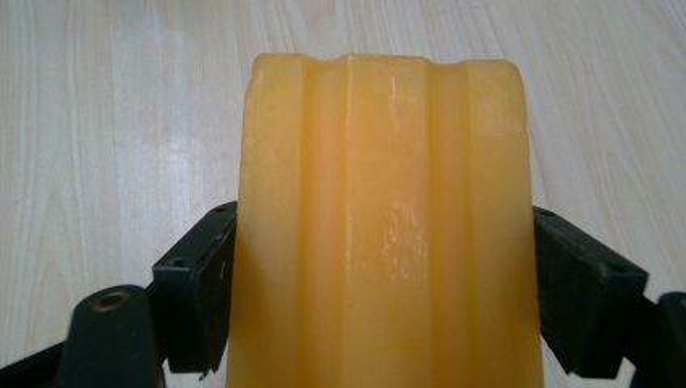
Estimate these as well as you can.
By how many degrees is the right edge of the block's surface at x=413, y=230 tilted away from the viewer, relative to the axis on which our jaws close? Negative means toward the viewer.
3
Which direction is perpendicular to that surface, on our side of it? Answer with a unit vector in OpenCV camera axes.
(0.06, -0.15, -0.99)
